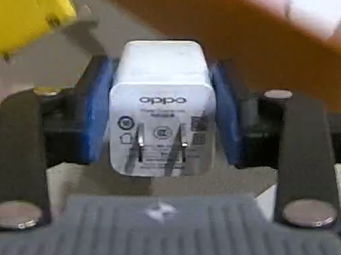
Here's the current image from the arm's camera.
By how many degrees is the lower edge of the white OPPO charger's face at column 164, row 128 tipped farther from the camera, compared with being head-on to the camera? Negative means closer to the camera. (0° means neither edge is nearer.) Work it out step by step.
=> Normal (right, down, forward): [0.00, 0.55, -0.84]
Result: 33
